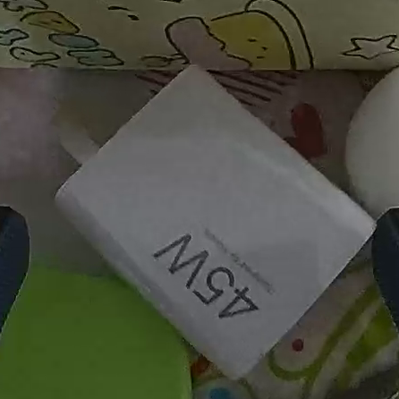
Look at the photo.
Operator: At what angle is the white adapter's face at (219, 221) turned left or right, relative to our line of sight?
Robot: 6 deg right
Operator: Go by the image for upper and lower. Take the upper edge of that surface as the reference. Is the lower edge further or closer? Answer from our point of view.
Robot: Closer
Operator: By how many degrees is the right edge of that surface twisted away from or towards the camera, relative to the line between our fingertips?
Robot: 3 deg away
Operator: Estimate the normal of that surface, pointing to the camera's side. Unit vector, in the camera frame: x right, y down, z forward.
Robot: (0.06, -0.26, -0.96)
